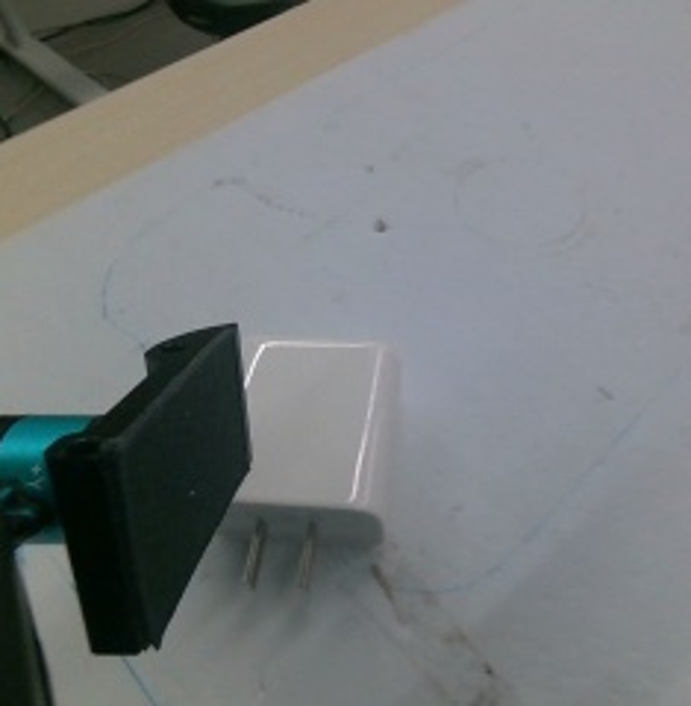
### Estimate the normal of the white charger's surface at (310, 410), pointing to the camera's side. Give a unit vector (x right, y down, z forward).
x=-0.10, y=-0.68, z=-0.73

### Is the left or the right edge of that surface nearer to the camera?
the right edge

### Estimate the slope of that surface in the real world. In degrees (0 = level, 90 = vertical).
7°

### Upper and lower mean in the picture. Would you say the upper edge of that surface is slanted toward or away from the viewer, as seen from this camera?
away from the viewer

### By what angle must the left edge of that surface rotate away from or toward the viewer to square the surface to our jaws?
0°

